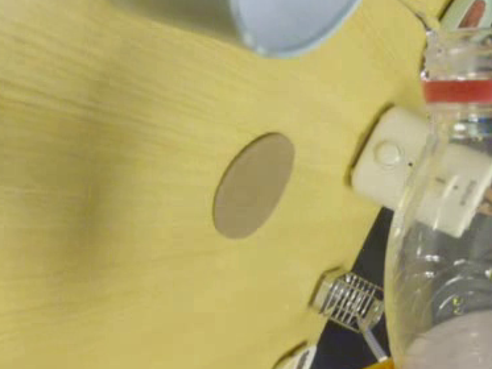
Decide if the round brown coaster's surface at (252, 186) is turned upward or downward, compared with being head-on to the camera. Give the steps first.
Normal (right, down, forward): x=0.73, y=0.43, z=-0.53
Result: downward
